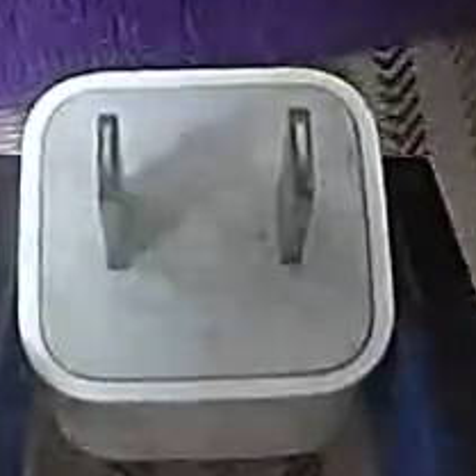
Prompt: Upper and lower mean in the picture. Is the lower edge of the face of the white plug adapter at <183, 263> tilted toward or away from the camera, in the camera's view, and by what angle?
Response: 19 degrees toward the camera.

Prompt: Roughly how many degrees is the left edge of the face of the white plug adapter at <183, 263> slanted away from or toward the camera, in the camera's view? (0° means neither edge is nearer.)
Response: 1 degree toward the camera.

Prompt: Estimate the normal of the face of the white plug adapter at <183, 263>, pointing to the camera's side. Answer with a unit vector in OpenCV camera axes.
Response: [0.05, -0.34, -0.94]

